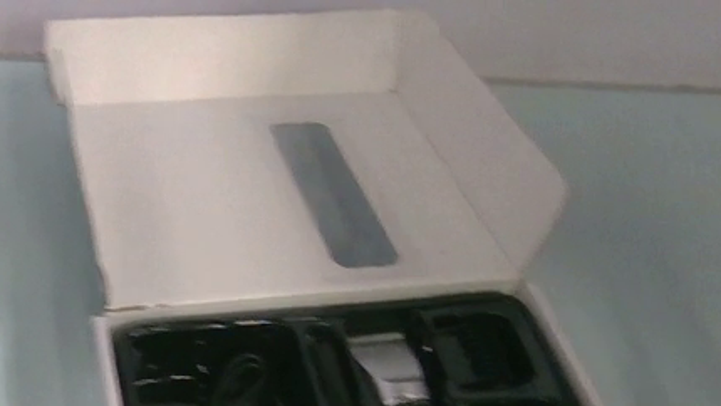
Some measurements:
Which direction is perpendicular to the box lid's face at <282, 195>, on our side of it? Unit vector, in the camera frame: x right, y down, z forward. [0.27, -0.77, -0.58]
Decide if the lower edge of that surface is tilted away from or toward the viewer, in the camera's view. Toward.
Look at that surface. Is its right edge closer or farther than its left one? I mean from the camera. Farther.
